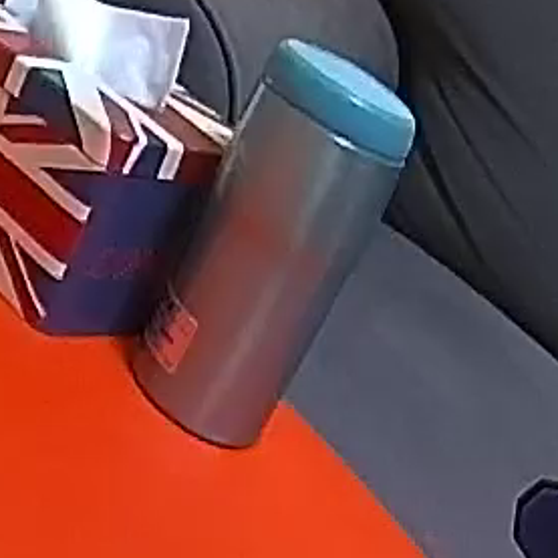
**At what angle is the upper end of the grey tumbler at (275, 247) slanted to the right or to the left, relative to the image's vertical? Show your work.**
Ends: upper (352, 63); lower (187, 429)
Result: To the right by 24 deg.

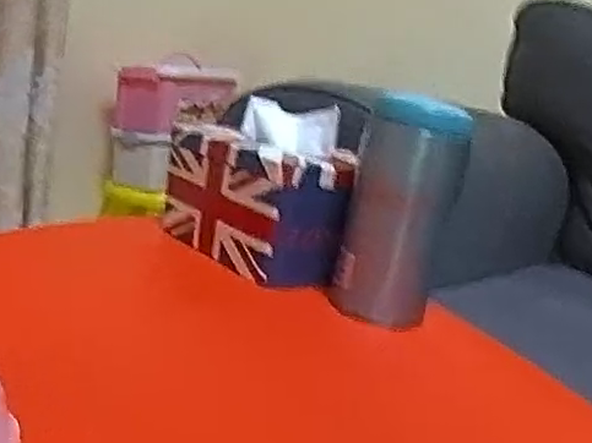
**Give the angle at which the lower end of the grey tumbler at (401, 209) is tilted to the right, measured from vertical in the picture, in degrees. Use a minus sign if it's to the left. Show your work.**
Ends: lower (376, 323); upper (425, 96)
Result: -12

